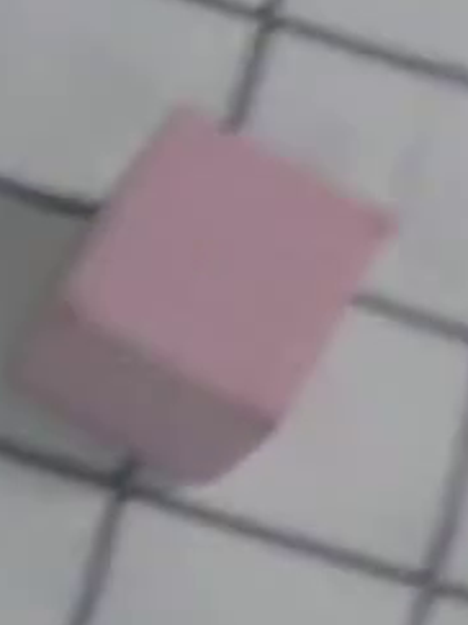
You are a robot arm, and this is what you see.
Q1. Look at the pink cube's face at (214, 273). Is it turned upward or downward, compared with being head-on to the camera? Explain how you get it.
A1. Normal (right, down, forward): x=0.29, y=-0.31, z=-0.91
Result: Upward

